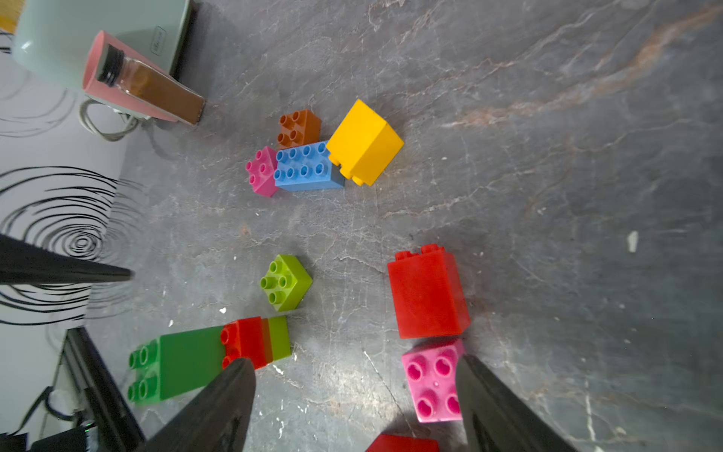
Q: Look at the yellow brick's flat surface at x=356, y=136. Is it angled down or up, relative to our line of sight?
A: Up
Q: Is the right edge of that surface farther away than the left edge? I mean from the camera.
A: No
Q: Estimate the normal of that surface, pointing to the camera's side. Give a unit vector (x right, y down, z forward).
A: [-0.51, -0.16, -0.84]
